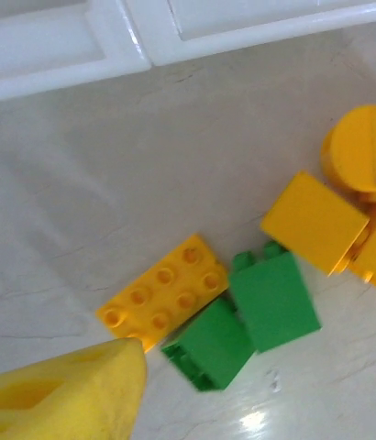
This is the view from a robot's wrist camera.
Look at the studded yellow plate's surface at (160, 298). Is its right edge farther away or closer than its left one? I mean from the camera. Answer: closer
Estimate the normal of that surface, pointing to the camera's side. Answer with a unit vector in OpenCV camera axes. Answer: x=-0.23, y=-0.02, z=-0.97
